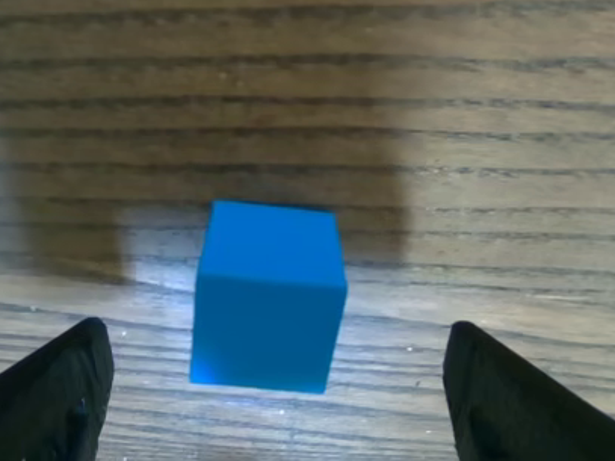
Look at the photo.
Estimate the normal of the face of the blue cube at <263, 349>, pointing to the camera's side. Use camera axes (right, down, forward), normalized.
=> (0.07, 0.43, -0.90)
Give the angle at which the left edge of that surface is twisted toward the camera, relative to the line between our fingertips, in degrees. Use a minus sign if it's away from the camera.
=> 2
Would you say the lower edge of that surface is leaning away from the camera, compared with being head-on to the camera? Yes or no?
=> Yes
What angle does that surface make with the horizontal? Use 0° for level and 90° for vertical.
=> 2 degrees
